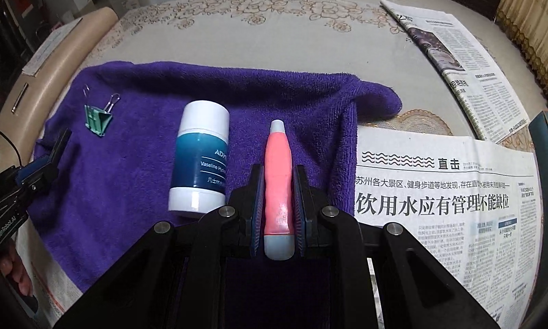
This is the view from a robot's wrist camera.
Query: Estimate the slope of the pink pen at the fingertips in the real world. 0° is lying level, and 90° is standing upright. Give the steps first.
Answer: Ends: lower (280,260); upper (277,120)
Axis, upper to lower (right, down, forward): (0.01, 0.93, -0.38)
Up: (-0.06, -0.37, -0.93)
Result: 0 deg.
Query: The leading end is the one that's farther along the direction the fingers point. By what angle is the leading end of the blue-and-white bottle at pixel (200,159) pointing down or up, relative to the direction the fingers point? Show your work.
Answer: Ends: upper (208,100); lower (196,218)
Axis, lower to upper (right, down, forward): (-0.05, -0.94, 0.35)
Fingers: (0.02, -0.46, 0.89)
Result: 42 deg up.
